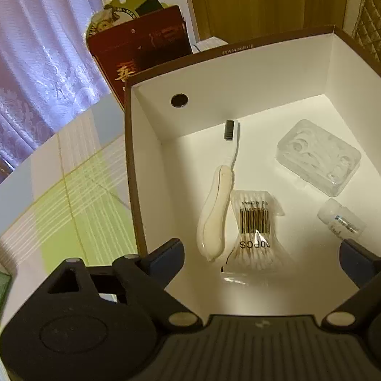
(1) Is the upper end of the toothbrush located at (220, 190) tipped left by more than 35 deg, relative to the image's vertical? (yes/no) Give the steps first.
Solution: Ends: upper (238, 120); lower (203, 260)
Result: No.
